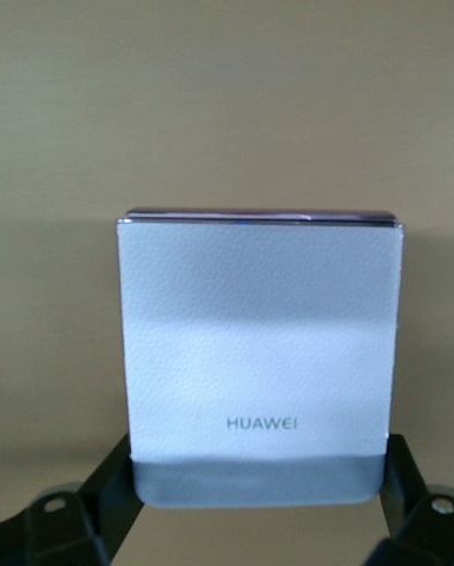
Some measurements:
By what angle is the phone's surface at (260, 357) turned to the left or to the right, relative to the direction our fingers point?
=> 2 degrees to the right
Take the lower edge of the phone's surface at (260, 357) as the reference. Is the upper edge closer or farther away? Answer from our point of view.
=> Closer
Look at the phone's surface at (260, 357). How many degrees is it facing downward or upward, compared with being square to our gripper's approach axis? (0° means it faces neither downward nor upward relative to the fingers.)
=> 4 degrees downward
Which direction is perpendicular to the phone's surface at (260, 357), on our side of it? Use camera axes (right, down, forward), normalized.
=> [-0.10, 0.17, -0.98]
